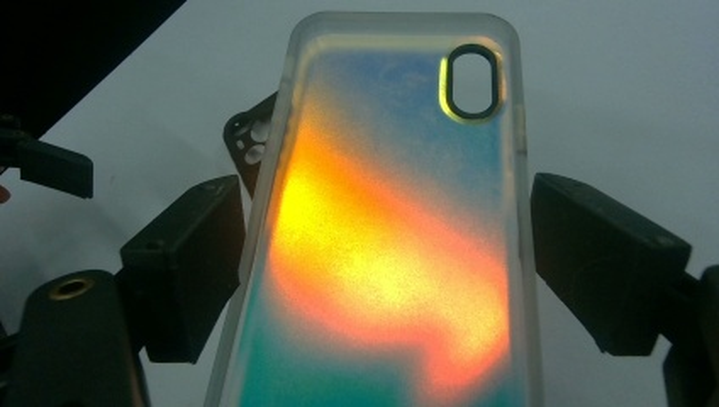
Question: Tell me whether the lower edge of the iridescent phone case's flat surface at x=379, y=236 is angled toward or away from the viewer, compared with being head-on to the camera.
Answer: toward the viewer

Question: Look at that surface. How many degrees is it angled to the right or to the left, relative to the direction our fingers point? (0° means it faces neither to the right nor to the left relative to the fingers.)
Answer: to the left by 3 degrees

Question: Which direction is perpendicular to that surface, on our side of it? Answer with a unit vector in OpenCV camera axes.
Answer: (-0.04, -0.34, -0.94)

